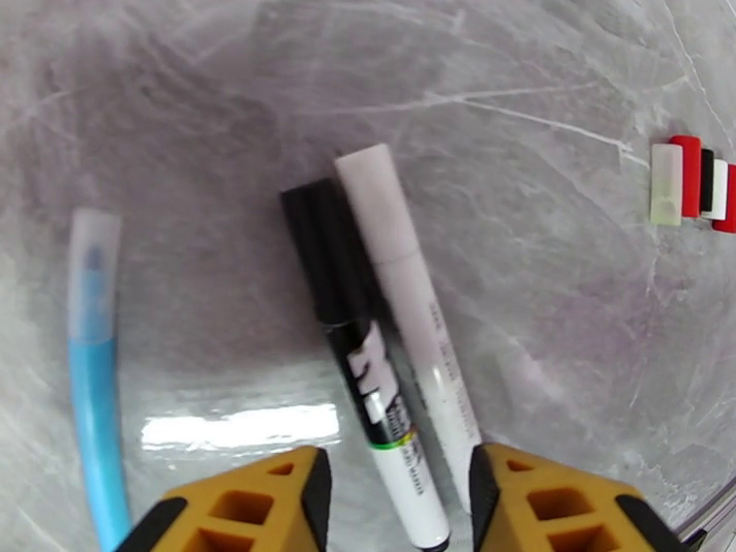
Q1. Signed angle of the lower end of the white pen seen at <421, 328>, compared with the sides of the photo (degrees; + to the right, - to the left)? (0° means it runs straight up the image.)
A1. 18

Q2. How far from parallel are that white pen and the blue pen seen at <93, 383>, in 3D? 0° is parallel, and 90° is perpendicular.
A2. 30°.

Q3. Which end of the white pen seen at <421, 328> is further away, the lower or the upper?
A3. Lower.

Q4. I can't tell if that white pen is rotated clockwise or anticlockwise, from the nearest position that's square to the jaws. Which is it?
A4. Anticlockwise.

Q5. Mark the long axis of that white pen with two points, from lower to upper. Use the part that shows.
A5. <478, 503> and <363, 149>

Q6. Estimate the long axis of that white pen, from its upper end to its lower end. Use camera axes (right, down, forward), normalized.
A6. (0.32, 0.92, 0.25)

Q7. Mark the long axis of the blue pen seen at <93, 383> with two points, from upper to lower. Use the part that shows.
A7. <100, 210> and <121, 551>

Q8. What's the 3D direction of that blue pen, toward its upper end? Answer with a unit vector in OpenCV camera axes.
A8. (0.17, -0.98, -0.11)

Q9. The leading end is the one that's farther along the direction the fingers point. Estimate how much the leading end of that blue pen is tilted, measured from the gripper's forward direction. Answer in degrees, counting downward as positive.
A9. -65

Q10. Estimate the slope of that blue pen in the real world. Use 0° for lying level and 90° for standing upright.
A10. 2°.

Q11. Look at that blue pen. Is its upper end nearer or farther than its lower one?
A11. Nearer.

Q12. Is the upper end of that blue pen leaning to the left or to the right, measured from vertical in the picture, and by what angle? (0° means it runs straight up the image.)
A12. 4° left.

